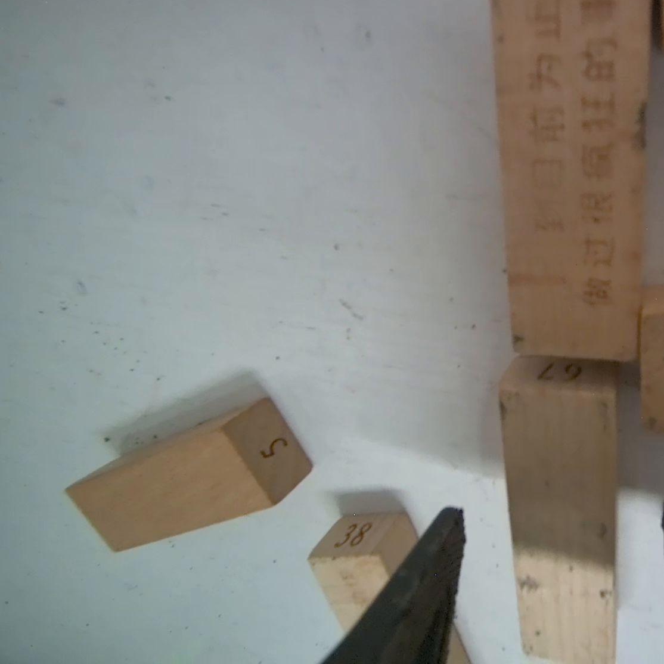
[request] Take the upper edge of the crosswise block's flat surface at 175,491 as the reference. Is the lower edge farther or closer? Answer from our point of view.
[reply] Farther
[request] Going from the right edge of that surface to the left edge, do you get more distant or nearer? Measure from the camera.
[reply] More distant
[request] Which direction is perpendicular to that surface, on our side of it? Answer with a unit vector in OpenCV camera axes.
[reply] (-0.62, 0.37, -0.70)
